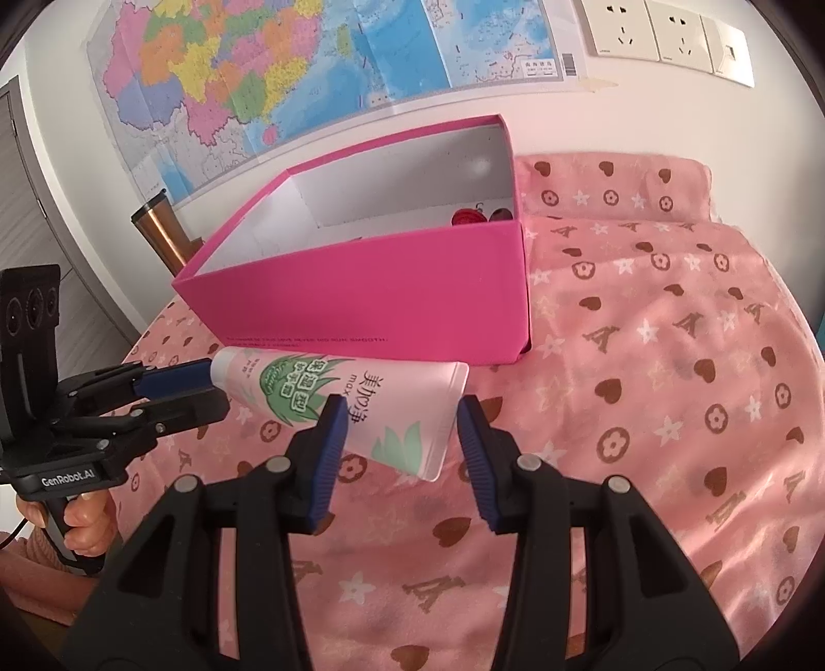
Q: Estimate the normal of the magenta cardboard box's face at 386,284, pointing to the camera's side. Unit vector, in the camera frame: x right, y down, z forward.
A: (-0.22, 0.77, -0.61)
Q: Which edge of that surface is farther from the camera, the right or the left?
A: left
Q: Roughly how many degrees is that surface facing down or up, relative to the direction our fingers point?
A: down by 35°
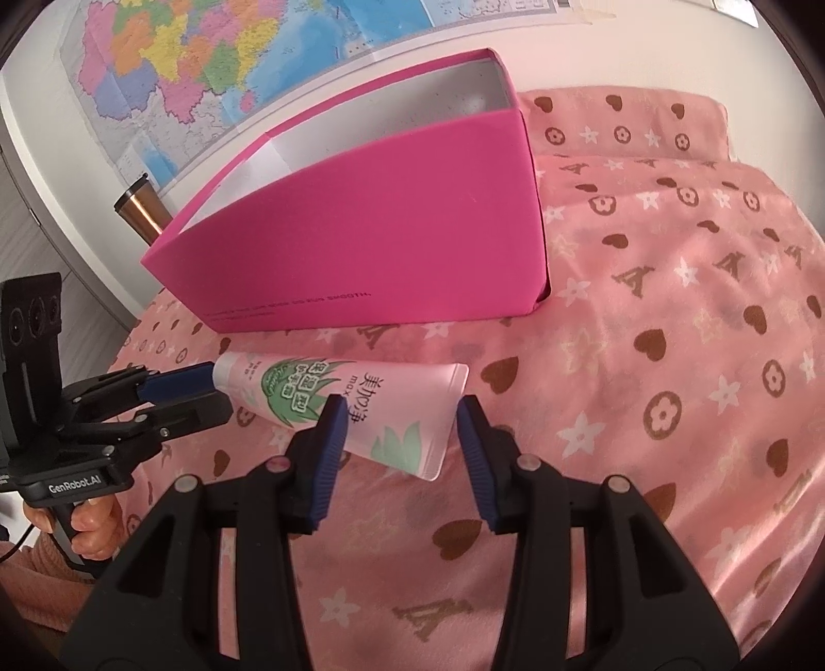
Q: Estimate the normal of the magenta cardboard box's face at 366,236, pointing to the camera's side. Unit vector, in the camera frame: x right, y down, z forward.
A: (-0.19, 0.83, -0.52)
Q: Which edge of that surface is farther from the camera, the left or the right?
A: left
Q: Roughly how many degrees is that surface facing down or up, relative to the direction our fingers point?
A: down by 41°
